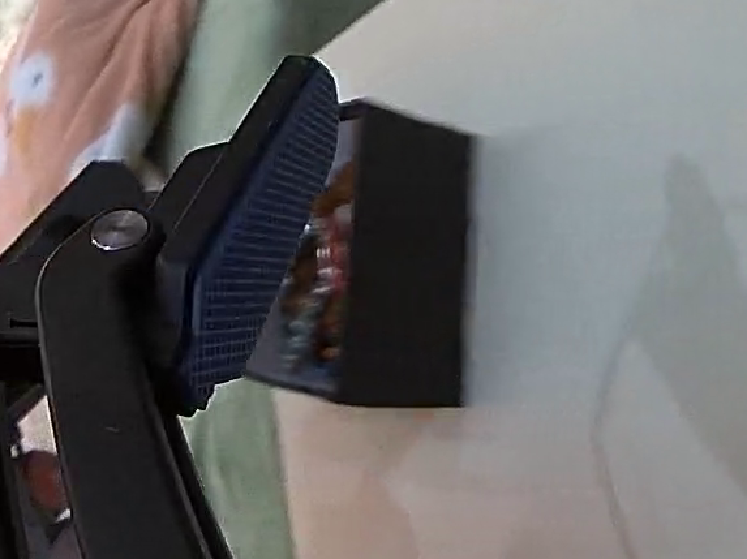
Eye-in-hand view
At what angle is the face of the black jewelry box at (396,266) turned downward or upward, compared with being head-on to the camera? Upward by 1°.
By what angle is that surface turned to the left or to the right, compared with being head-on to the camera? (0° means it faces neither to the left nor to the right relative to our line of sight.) To the right by 38°.
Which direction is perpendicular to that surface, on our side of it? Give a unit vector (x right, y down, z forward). x=0.59, y=0.00, z=-0.81
